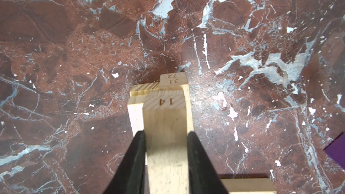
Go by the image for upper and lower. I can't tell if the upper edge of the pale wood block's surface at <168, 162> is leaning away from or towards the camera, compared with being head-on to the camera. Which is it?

Towards the camera.

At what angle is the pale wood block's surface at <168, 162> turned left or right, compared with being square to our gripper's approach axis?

1 degree left.

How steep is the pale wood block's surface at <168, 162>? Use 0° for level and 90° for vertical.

10 degrees.

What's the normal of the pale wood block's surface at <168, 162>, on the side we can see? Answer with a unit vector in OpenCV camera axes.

x=0.02, y=0.63, z=-0.77

